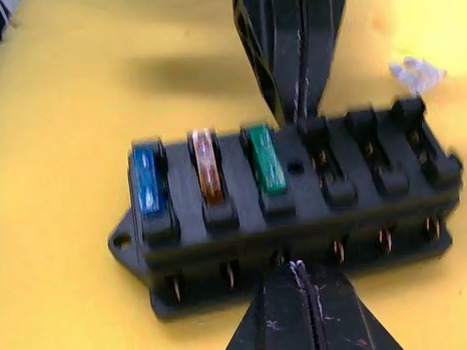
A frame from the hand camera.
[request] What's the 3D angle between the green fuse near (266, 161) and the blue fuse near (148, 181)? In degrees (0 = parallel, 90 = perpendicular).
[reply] 6°
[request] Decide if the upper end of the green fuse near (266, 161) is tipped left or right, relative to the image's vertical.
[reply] left
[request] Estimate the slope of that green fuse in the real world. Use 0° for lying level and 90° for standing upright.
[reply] 3°
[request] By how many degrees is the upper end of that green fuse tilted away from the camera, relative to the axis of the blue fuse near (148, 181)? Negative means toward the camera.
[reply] 0
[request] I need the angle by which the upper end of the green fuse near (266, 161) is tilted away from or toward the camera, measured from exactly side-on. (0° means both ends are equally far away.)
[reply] 38° away
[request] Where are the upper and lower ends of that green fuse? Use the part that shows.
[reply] (257, 126) and (275, 195)
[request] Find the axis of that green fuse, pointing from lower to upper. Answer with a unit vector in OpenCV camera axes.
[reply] [-0.16, -0.78, 0.61]
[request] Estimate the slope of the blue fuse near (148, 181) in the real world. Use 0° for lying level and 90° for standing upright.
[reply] 4°
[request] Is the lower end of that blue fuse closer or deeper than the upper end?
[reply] closer
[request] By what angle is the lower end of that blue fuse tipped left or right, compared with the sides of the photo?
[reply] 12° right
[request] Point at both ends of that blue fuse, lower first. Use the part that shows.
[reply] (155, 215) and (140, 146)
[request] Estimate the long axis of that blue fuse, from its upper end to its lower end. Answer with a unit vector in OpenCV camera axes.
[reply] [0.26, 0.75, -0.61]
